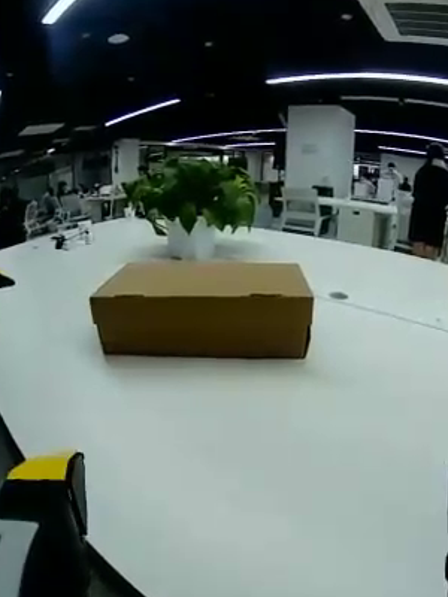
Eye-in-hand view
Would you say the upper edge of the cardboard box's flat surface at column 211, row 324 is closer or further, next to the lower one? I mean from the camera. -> Closer
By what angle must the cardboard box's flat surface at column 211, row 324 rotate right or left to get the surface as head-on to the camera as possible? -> Turn it 8° right
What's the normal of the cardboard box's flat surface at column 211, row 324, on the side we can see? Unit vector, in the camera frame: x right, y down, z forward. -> [-0.08, 0.39, -0.91]
